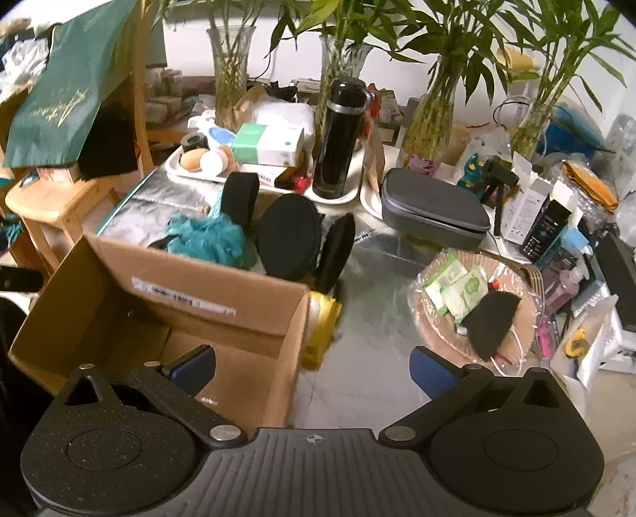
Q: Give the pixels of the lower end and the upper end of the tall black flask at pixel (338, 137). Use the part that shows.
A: (327, 198) and (349, 77)
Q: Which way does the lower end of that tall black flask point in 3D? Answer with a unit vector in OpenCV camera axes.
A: [-0.11, 0.62, 0.77]
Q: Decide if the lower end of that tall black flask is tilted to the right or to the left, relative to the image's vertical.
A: left
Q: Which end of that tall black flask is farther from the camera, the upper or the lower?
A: lower
